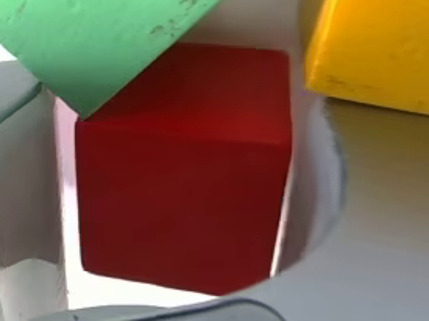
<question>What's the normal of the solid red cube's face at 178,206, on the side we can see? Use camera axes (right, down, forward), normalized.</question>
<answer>[-0.06, 0.52, -0.85]</answer>
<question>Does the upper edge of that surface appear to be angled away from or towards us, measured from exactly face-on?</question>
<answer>towards</answer>
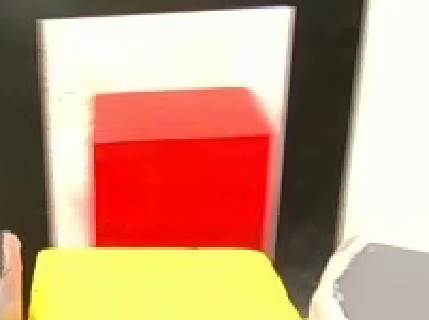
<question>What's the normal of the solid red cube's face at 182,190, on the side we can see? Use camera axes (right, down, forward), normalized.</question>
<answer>[0.17, 0.32, -0.93]</answer>
